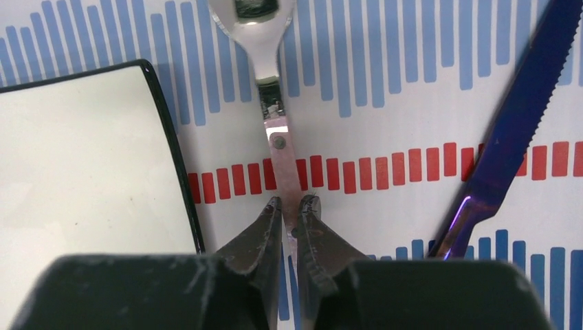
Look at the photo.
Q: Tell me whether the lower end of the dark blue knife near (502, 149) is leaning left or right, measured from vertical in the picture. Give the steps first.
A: Ends: lower (444, 265); upper (578, 0)
Result: left
